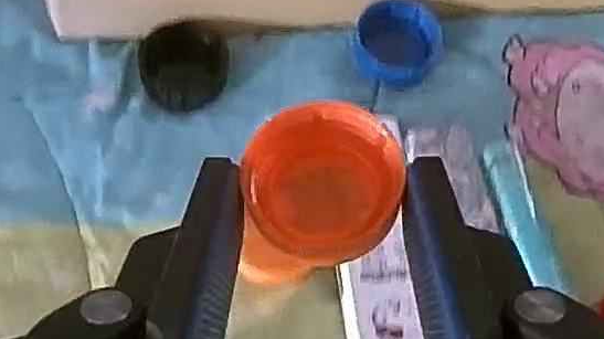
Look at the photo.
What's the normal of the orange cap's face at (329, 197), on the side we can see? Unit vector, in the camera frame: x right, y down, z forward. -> (-0.03, 0.02, -1.00)
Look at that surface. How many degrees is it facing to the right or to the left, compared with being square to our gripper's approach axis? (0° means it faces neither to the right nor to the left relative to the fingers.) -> 0°
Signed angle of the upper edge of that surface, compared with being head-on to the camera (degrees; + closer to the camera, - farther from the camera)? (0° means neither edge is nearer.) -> 3
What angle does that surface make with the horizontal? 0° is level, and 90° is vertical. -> 32°
